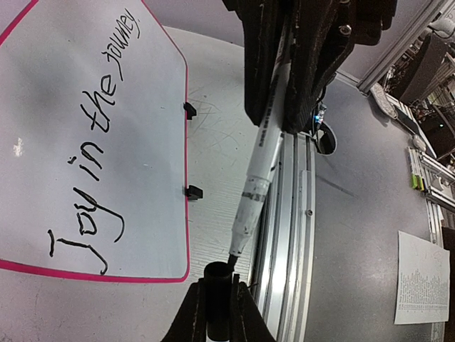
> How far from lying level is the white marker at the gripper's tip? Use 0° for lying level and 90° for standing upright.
31 degrees
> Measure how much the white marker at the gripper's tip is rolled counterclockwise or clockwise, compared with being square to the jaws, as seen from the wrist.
CW by 16 degrees
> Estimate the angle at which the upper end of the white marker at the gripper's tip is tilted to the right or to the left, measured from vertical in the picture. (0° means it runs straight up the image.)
right by 14 degrees
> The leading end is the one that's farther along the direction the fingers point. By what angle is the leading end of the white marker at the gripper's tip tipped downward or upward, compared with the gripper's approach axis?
up by 66 degrees
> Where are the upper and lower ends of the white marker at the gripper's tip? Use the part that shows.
(291,26) and (233,267)
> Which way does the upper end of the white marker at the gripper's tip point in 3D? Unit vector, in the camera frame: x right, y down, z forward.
[0.24, -0.97, -0.03]
